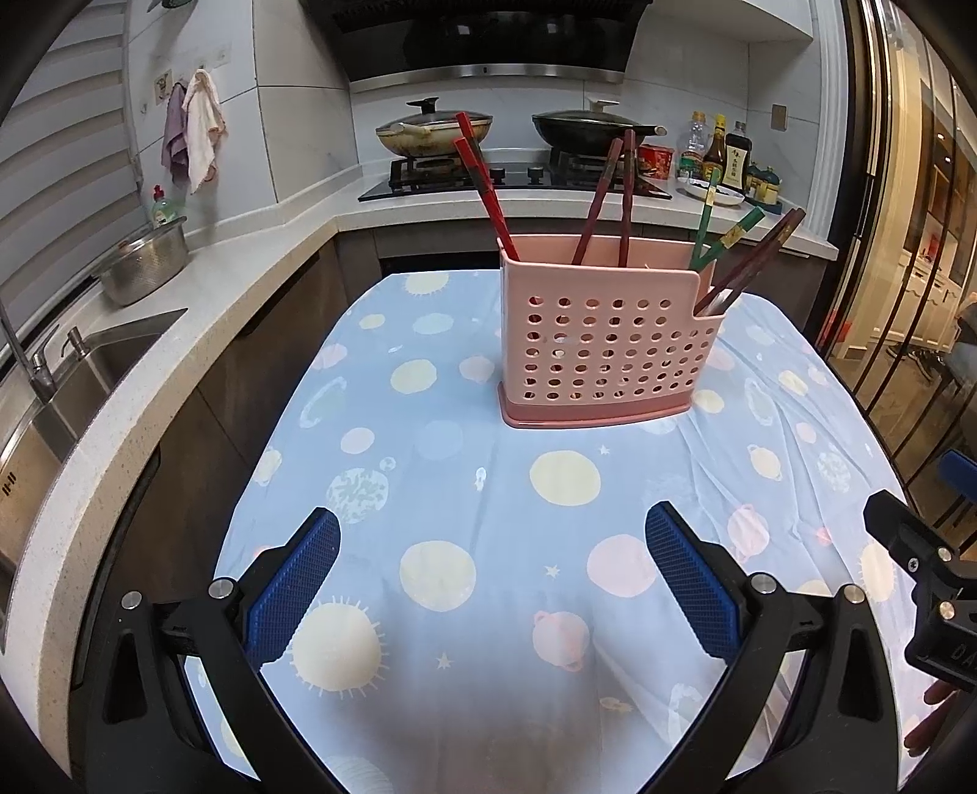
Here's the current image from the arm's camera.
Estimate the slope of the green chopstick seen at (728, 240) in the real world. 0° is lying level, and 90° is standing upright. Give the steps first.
Ends: right (762, 209); left (693, 271)
Axis, left to right (right, down, forward): x=0.45, y=-0.44, z=-0.78
Up: x=-0.02, y=-0.73, z=-0.69
Result: 58 degrees
